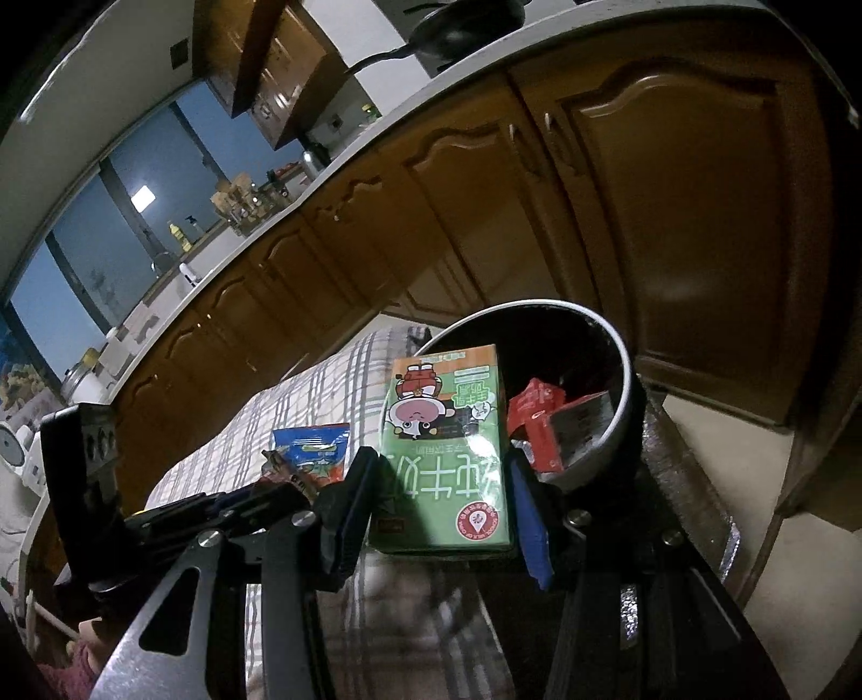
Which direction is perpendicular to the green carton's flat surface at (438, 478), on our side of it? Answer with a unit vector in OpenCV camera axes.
[-0.30, -0.60, -0.75]
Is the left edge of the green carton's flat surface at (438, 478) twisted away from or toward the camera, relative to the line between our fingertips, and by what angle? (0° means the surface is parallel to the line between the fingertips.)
Away by 16°.
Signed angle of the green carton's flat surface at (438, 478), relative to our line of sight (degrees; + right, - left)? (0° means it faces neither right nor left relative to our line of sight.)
-17
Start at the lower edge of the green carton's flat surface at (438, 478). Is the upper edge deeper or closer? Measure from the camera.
Deeper.
